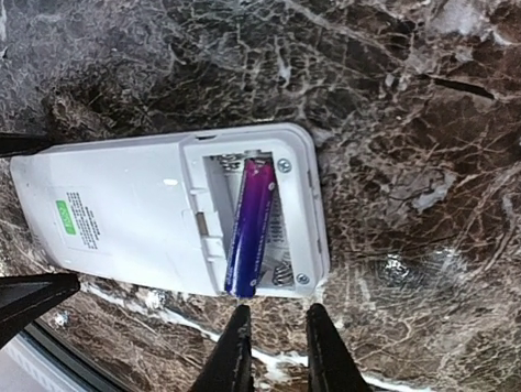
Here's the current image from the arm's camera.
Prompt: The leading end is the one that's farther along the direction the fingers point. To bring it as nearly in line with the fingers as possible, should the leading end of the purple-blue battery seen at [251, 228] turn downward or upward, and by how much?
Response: Turn it downward by 70°

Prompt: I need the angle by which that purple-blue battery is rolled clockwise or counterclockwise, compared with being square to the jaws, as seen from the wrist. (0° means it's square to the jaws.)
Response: Clockwise by 11°

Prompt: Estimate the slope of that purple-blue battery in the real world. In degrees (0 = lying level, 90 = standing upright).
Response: 12°

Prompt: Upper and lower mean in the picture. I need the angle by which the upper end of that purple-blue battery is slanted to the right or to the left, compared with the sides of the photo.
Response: To the right by 9°

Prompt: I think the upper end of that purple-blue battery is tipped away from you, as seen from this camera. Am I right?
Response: No

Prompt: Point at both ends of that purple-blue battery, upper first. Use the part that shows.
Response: [262, 159] and [239, 297]

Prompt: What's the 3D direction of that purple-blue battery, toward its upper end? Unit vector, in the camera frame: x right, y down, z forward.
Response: (0.16, -0.95, -0.27)

